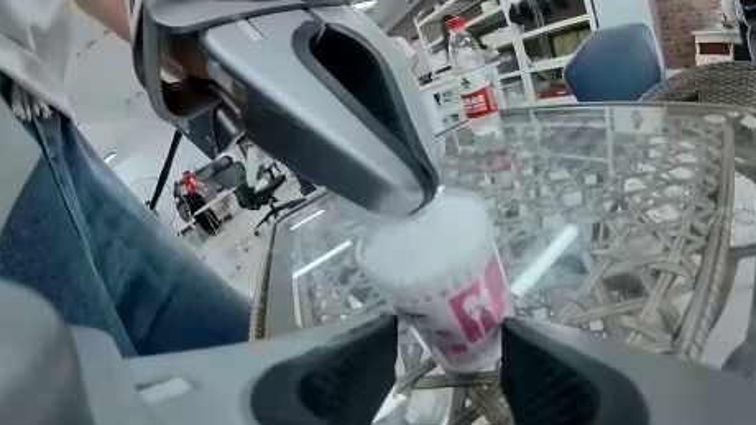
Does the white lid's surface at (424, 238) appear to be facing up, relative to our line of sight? yes
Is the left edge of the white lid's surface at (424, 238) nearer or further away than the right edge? further away
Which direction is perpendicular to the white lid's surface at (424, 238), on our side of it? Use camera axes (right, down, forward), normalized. [-0.43, -0.74, -0.52]
